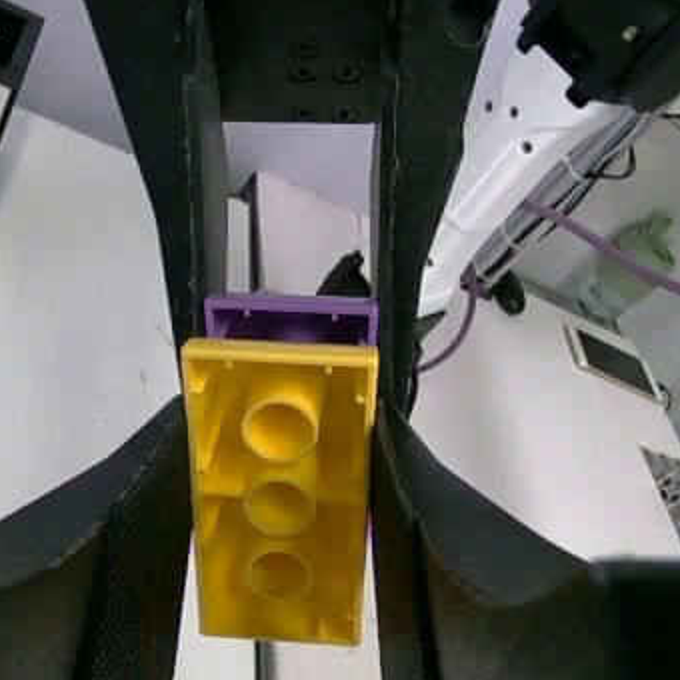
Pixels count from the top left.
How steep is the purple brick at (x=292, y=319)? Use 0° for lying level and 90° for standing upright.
32°
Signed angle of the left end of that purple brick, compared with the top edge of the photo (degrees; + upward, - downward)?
3
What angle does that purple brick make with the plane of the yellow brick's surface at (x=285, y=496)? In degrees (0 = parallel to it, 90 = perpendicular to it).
2°
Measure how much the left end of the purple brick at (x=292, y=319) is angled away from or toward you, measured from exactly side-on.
Away by 6°
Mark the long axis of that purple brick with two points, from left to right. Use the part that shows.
(x=206, y=315) and (x=377, y=323)
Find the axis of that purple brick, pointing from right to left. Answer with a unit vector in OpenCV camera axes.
(-1.00, -0.05, 0.05)
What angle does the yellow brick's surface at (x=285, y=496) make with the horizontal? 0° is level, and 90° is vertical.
73°
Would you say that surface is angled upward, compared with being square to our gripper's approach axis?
Yes
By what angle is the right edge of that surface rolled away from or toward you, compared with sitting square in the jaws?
Toward by 2°
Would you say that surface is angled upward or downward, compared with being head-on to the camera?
Down
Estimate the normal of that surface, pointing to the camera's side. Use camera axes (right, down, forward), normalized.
(-0.02, 0.37, -0.93)
